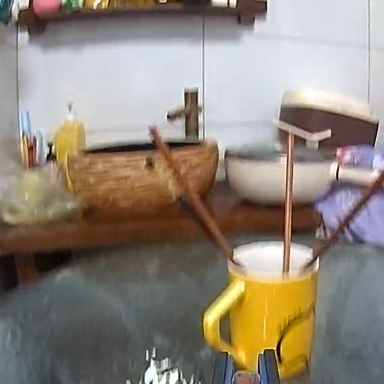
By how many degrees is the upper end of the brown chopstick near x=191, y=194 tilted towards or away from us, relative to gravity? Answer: 10° away from us.
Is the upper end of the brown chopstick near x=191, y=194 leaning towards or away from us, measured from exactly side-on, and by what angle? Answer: 2° towards us.
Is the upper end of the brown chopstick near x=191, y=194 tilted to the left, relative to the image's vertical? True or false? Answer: True.
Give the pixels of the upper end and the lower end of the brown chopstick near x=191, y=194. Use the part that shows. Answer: x=150, y=127 and x=232, y=261
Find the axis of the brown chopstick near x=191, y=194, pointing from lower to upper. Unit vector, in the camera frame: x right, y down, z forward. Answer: (-0.52, -0.85, -0.03)
